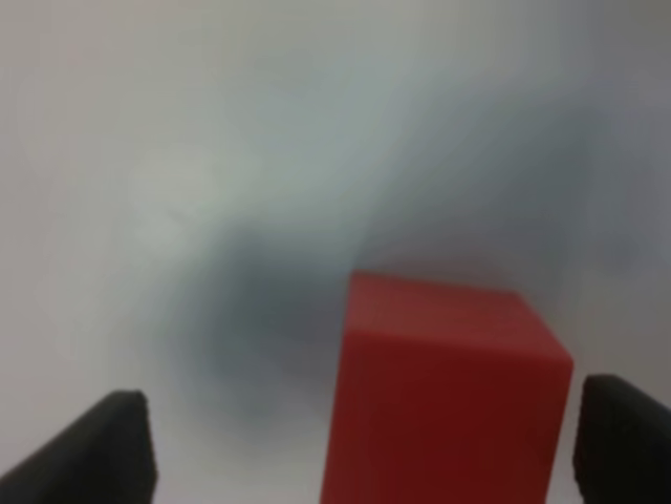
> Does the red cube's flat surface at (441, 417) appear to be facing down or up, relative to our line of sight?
down
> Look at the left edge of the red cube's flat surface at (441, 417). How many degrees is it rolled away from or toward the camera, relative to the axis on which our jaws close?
2° away from the camera
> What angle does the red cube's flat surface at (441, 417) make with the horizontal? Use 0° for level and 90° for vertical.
2°
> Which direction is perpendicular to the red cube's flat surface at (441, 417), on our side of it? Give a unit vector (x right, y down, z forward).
x=-0.02, y=0.17, z=-0.98
